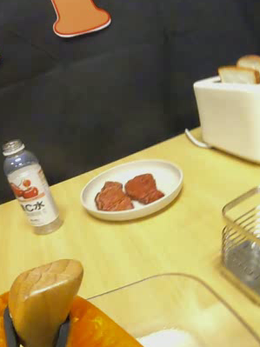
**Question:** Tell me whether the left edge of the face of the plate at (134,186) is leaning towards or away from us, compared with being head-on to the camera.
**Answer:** away

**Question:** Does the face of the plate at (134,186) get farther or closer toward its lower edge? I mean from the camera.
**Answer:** closer

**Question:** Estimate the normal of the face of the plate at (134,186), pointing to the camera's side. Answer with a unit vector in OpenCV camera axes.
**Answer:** [-0.25, -0.86, -0.44]

